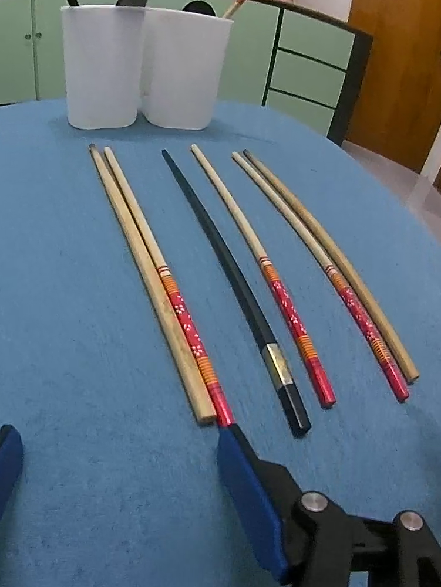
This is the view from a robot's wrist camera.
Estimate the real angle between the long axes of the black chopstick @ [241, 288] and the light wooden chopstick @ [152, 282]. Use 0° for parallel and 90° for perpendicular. 5°.
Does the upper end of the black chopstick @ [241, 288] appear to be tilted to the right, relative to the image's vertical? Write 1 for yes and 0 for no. 0
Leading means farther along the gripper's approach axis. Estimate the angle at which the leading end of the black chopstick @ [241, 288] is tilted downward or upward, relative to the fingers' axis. Up by 38°.
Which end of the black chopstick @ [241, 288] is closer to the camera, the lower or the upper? Lower.
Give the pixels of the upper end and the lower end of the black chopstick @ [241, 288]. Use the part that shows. [162, 150] and [304, 434]
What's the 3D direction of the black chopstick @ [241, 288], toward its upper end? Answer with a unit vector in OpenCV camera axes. [-0.32, -0.71, 0.63]
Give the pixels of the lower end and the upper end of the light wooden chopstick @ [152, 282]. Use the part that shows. [207, 423] and [91, 144]
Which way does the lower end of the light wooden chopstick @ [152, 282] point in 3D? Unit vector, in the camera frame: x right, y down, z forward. [0.39, 0.71, -0.58]
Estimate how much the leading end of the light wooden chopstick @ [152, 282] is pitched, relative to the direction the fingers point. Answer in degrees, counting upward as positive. 39
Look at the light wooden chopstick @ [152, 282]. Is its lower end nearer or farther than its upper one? Nearer.
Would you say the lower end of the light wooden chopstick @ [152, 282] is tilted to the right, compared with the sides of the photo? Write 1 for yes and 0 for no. 1
